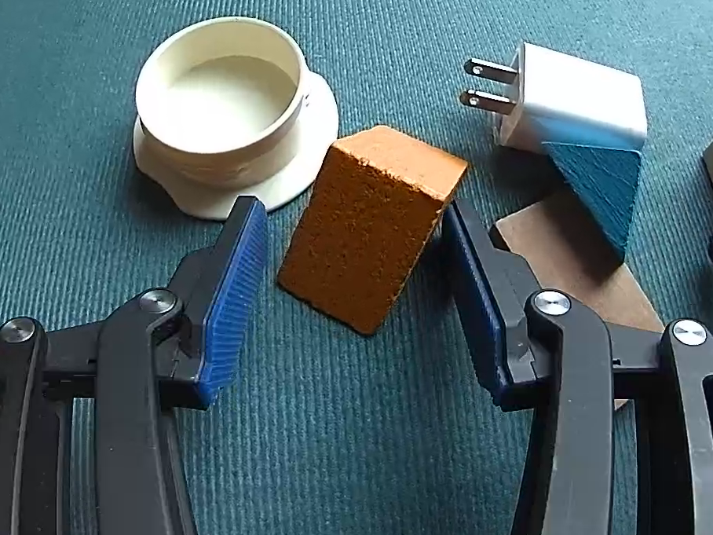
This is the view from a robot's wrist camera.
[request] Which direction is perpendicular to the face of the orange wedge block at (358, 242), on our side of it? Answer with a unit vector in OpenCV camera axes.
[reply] (-0.34, 0.37, -0.87)
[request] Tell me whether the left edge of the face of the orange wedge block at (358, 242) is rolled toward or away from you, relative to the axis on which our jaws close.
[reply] away from me
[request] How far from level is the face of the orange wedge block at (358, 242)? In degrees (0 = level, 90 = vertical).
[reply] 45°
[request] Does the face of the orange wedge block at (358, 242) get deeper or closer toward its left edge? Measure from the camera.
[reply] deeper
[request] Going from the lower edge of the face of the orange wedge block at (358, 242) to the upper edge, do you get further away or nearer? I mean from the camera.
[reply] nearer
